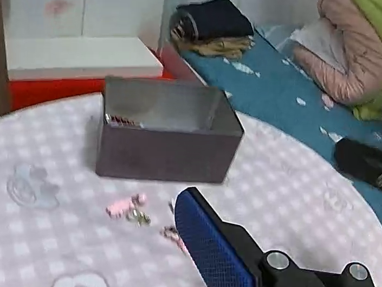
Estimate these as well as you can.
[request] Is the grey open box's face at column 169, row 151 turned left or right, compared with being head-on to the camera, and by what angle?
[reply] 10 deg right
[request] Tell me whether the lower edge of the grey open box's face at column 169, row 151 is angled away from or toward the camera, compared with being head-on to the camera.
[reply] away from the camera
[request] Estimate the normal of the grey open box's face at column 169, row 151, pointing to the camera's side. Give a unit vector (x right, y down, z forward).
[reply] x=0.19, y=0.63, z=-0.75
